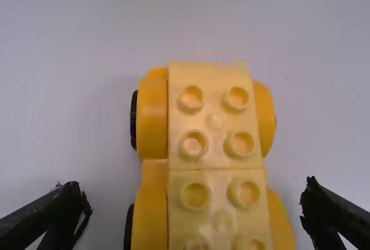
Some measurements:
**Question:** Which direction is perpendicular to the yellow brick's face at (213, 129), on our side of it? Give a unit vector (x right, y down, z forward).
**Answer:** x=0.08, y=-0.28, z=-0.96

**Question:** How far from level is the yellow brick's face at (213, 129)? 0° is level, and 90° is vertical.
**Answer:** 1°.

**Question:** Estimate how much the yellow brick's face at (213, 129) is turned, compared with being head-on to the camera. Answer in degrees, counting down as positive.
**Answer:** -15

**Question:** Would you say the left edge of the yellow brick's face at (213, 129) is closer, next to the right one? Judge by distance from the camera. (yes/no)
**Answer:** Yes.

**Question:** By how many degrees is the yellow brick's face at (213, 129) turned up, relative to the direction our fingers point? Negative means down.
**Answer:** 45

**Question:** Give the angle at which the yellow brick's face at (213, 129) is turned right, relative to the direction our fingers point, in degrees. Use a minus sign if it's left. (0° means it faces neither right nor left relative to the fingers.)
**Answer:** 9

